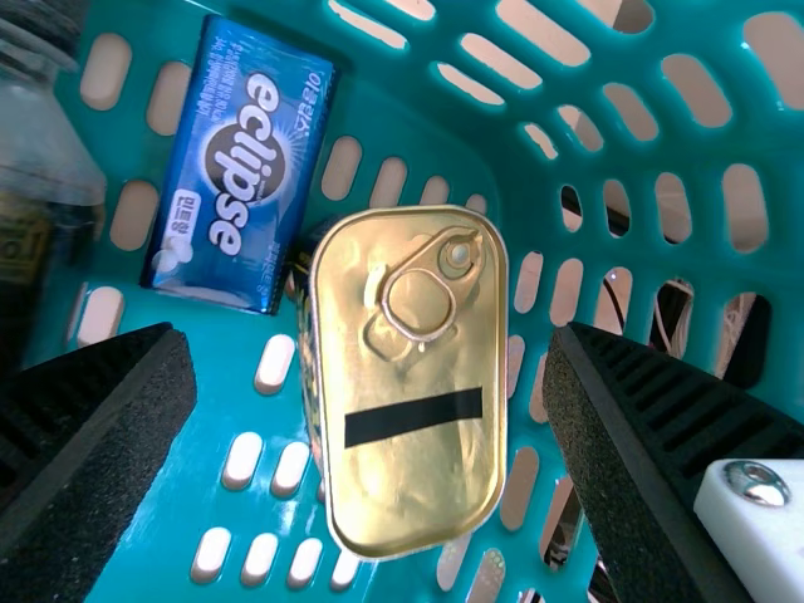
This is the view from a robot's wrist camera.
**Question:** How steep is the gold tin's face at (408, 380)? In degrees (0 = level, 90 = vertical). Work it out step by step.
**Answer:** Normal (right, down, forward): [0.33, 0.18, -0.92]
Up: [0.35, 0.21, -0.92]
Result: 2 deg

